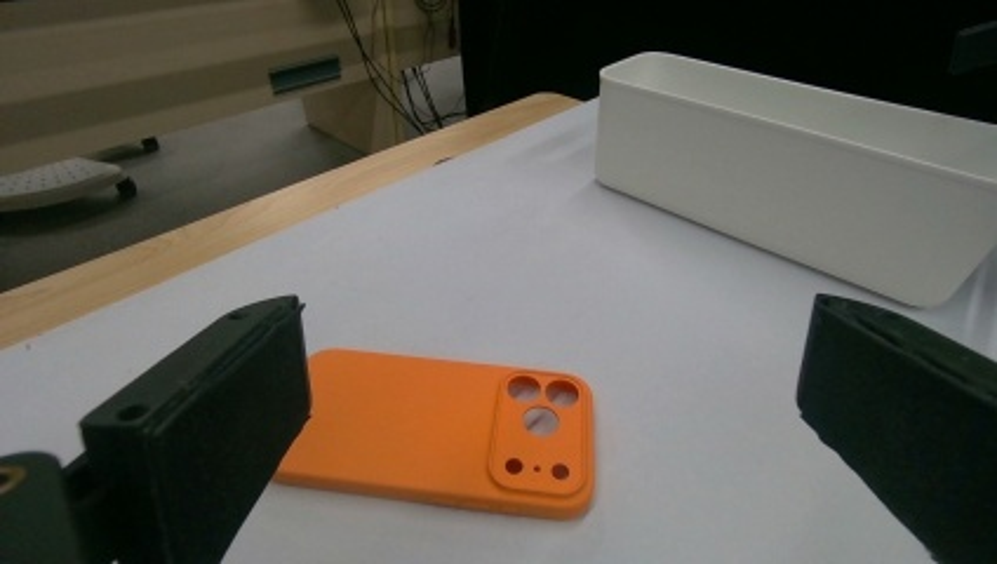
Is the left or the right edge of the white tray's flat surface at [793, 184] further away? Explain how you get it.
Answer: Normal (right, down, forward): [-0.67, 0.50, -0.55]
Result: left
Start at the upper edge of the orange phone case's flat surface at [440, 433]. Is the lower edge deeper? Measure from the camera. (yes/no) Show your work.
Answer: Normal (right, down, forward): [0.00, -0.77, -0.64]
Result: no
